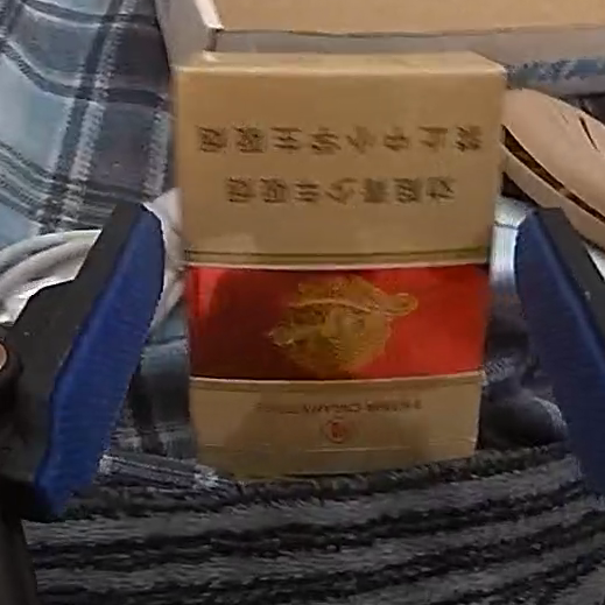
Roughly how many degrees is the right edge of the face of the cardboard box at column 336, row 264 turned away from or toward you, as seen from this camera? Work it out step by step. Normal (right, down, forward): x=0.04, y=0.47, z=-0.88
Result: away from me by 6 degrees
